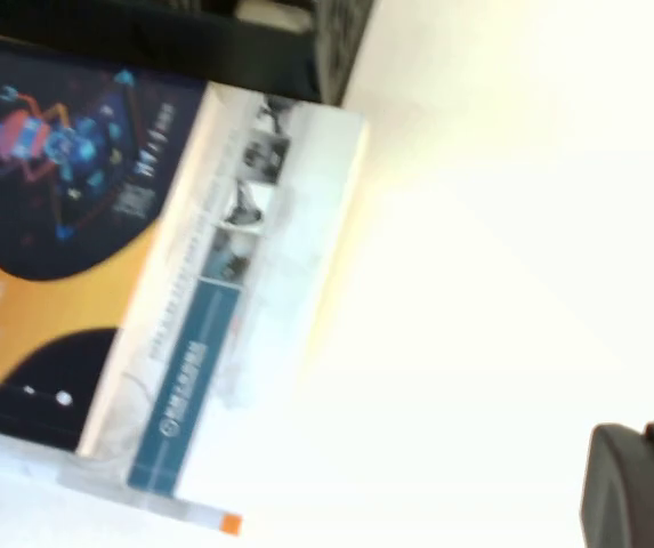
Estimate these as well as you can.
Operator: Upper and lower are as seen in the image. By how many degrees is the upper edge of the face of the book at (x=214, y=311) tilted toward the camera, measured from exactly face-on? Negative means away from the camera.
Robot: -14
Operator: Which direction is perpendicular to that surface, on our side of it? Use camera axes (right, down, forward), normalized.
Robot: x=-0.03, y=-0.29, z=-0.96
